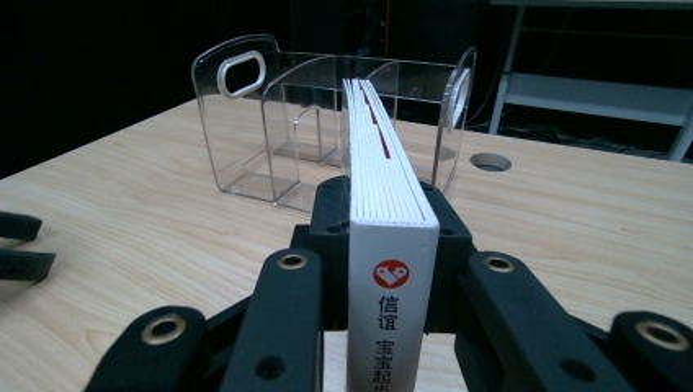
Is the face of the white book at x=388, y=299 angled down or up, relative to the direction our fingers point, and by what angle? down by 5°
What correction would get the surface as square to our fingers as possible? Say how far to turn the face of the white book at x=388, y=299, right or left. turn it left by 1°
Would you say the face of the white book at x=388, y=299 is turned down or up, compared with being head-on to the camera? down
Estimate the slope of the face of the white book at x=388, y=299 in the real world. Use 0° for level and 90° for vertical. 79°
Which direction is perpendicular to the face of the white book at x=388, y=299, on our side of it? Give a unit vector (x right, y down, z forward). x=0.02, y=0.40, z=-0.92
